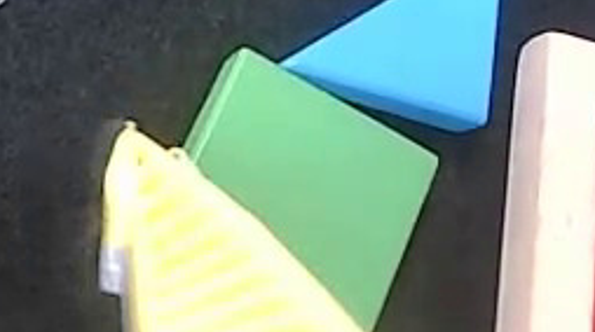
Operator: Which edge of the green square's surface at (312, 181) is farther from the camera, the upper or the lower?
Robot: upper
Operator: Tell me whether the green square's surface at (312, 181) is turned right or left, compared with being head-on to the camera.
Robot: right
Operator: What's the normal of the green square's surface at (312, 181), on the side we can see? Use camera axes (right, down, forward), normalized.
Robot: [0.40, -0.15, -0.90]
